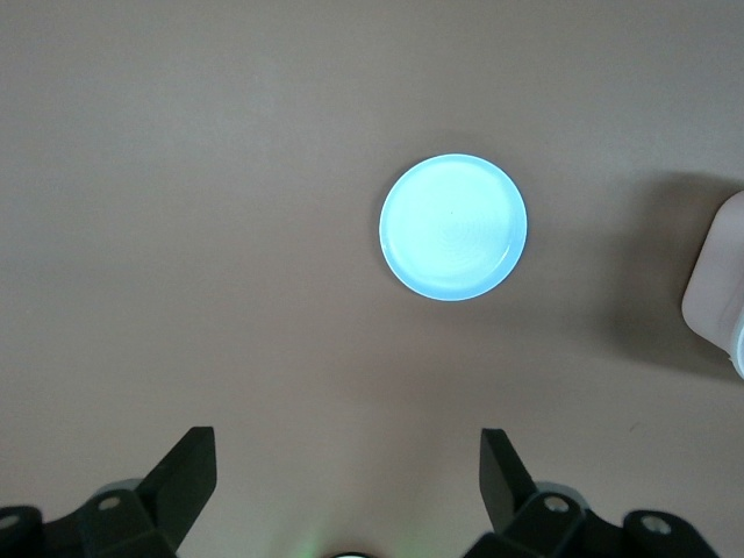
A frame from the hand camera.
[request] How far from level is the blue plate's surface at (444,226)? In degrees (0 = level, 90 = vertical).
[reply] 1°
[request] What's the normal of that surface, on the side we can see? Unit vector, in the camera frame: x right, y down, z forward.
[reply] [-0.05, 0.23, -0.97]
